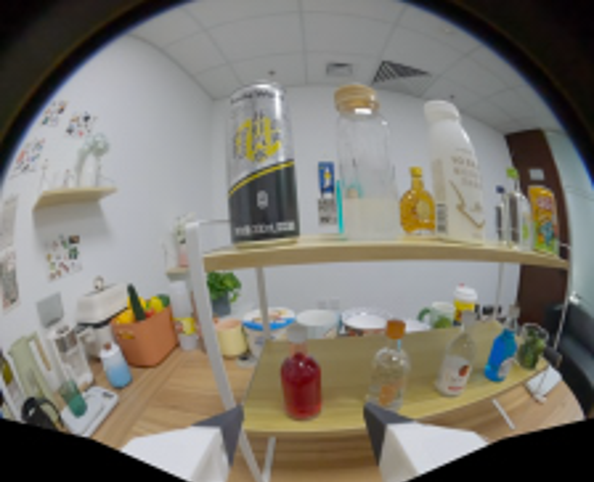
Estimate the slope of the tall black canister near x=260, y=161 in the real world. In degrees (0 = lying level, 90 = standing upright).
88 degrees
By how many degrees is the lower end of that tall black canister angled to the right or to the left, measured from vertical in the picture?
5 degrees right
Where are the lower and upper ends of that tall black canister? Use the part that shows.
x=268, y=244 and x=255, y=83
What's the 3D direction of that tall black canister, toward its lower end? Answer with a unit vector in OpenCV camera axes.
(0.09, 0.99, 0.07)
